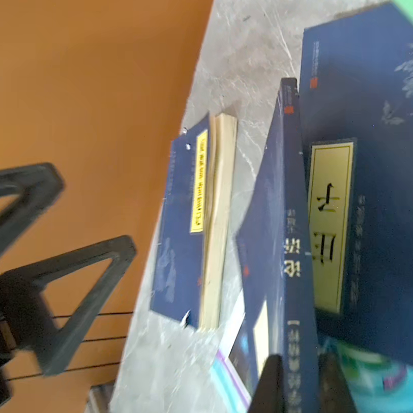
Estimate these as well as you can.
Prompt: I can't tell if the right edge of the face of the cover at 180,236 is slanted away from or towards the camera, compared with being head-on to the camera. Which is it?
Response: Towards

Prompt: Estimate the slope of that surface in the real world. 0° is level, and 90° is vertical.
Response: 4 degrees

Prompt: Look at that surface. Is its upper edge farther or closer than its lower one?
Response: Farther

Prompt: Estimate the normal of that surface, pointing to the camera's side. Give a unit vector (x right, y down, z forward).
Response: [-0.90, -0.13, -0.42]

